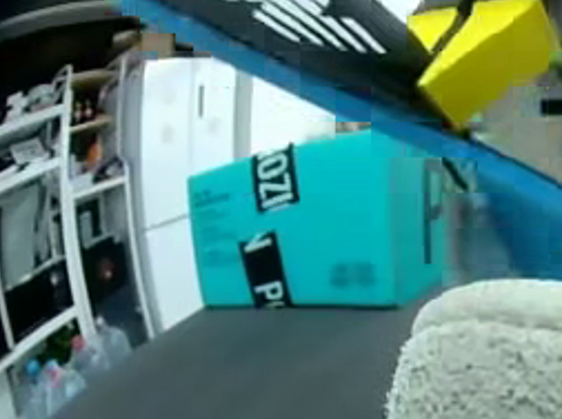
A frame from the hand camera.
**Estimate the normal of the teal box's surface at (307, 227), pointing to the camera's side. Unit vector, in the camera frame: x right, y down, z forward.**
[-0.67, 0.16, -0.72]

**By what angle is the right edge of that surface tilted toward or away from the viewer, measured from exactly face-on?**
toward by 40°

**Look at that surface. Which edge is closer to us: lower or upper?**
upper

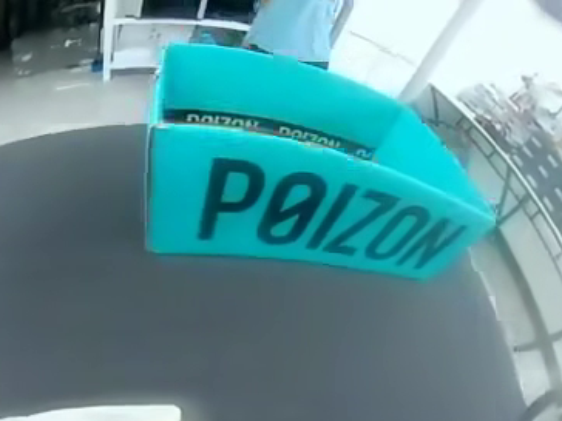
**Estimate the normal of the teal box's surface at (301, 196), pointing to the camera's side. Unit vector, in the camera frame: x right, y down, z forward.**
[0.18, 0.68, -0.71]

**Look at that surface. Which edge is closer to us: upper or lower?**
upper

